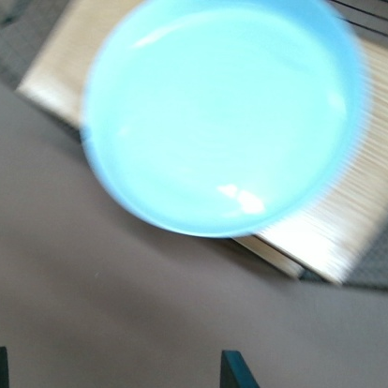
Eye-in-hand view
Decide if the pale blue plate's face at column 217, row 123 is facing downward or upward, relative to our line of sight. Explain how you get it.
Normal (right, down, forward): [-0.11, -0.19, -0.97]
Result: upward

